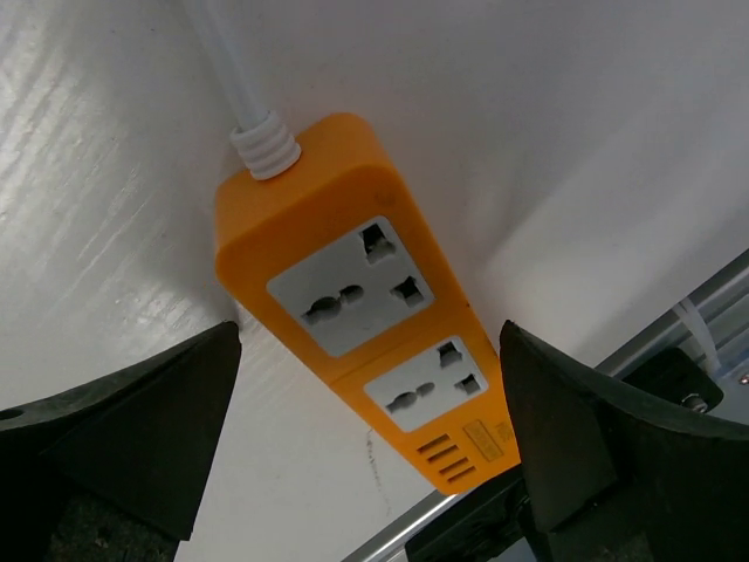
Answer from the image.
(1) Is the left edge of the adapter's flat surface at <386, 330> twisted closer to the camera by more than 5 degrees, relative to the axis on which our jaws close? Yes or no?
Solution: Yes.
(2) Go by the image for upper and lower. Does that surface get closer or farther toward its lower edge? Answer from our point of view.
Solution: Farther.
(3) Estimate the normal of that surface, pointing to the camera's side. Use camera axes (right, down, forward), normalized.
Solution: x=0.22, y=0.58, z=-0.78
